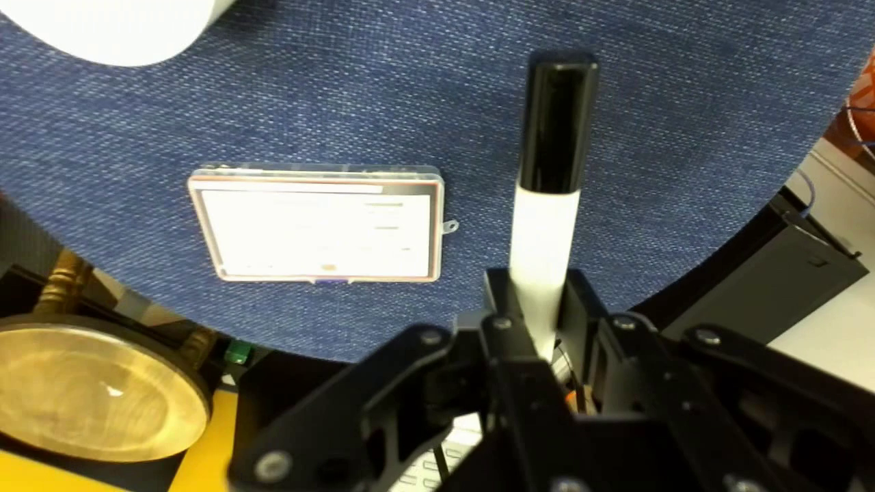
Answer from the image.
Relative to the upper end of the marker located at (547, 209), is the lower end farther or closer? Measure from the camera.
farther
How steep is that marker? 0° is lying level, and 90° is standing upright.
12°
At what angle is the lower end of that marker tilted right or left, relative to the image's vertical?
left by 7°
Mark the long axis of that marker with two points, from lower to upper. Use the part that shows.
(530, 358) and (565, 51)
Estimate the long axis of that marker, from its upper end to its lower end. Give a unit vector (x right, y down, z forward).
(0.00, 0.89, 0.46)
